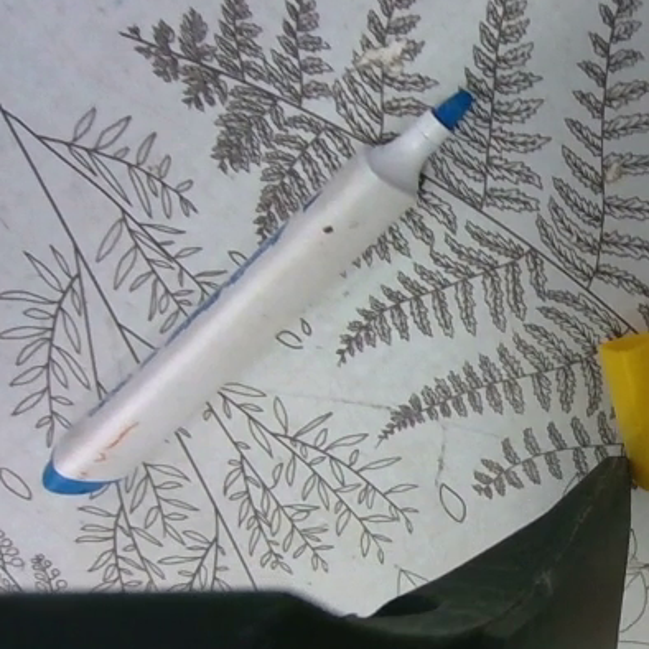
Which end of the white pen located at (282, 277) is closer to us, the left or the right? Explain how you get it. Ends: left (60, 496); right (468, 94)
Axis, right to left (right, down, forward): (-0.61, 0.66, 0.44)
Result: The right end
